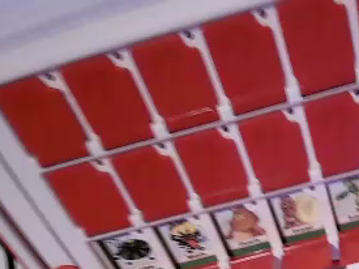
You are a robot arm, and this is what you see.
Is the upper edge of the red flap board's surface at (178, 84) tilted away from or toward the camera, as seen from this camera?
Toward.
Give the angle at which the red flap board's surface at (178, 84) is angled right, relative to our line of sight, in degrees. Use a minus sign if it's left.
-12
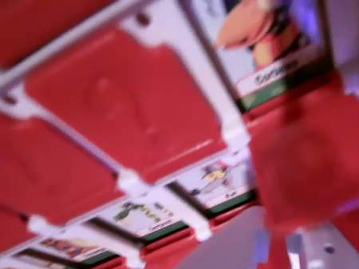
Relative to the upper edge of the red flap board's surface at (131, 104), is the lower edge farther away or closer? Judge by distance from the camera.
Farther away.
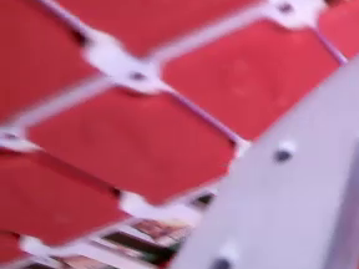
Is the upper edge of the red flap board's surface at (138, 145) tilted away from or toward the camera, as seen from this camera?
Toward.
